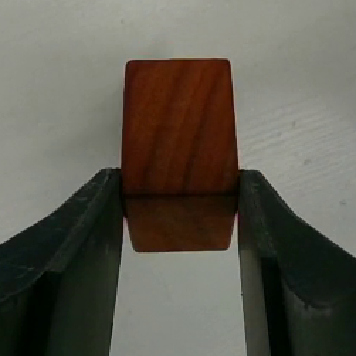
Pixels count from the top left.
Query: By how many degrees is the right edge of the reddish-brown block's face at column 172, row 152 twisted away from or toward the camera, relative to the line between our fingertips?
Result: Away by 3 degrees
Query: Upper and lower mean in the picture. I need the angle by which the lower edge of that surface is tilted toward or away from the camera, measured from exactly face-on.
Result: Toward by 11 degrees
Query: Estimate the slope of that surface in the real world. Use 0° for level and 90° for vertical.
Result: 19 degrees
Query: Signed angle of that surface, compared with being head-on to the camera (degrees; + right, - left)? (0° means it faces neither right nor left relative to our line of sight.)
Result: 1
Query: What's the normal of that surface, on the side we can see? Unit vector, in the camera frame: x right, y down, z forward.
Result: (0.03, -0.14, -0.99)
